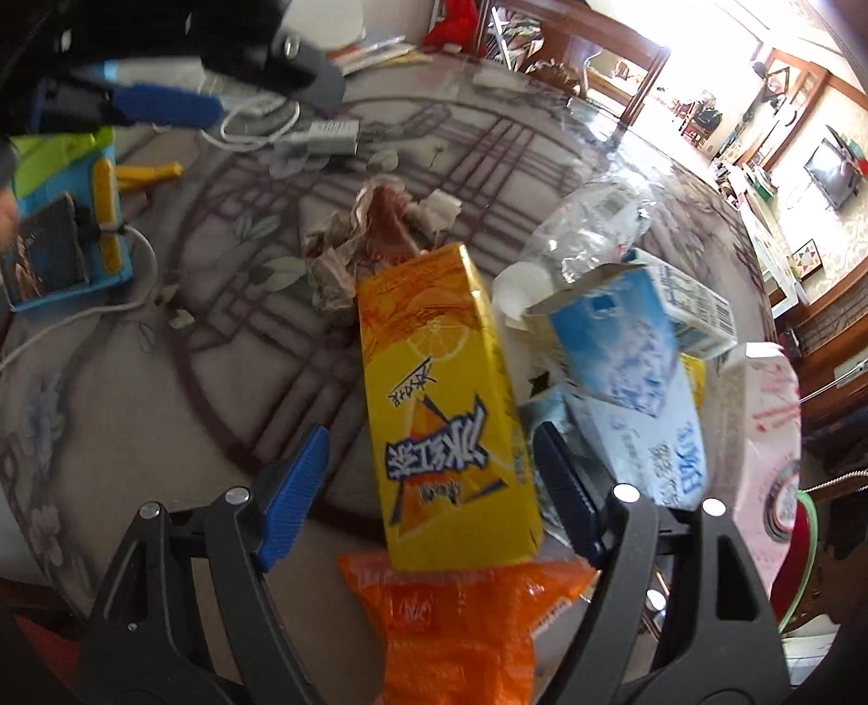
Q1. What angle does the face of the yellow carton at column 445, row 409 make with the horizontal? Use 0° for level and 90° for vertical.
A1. 31 degrees

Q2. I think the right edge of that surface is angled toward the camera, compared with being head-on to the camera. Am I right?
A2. yep

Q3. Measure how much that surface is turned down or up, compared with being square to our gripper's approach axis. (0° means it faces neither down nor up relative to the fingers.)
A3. up by 37 degrees

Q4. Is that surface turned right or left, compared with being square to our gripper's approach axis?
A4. left

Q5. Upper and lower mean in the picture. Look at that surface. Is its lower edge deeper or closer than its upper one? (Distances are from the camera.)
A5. closer

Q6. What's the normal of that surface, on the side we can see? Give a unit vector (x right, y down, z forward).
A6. (-0.37, -0.32, -0.87)

